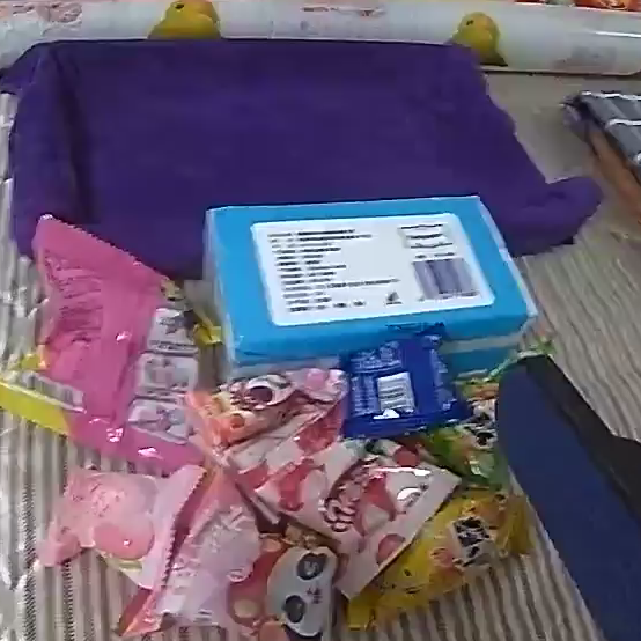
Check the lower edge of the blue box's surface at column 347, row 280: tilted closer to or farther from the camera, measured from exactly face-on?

closer

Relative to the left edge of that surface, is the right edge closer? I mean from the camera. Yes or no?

no

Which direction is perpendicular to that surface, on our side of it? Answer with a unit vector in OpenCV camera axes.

[0.18, -0.57, -0.80]

